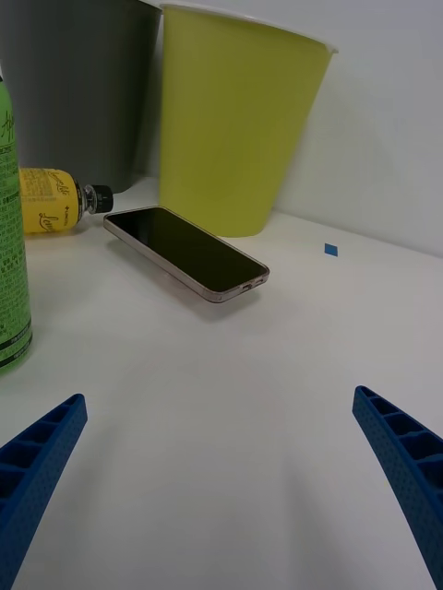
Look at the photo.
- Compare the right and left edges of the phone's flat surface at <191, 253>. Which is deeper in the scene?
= Right
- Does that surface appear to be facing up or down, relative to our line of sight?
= Up
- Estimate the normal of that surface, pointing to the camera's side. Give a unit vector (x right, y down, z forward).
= (0.21, -0.82, -0.54)
